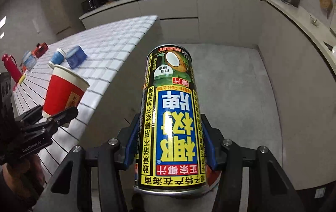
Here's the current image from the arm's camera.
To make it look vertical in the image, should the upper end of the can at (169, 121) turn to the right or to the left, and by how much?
turn it right by 1°

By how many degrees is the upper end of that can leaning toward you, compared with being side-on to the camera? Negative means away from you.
-26

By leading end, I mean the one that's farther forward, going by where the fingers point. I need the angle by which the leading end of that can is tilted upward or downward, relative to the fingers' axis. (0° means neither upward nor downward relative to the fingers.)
up by 40°

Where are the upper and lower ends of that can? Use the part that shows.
(168, 44) and (170, 196)

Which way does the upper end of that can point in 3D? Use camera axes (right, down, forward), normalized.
(-0.01, -0.91, 0.42)

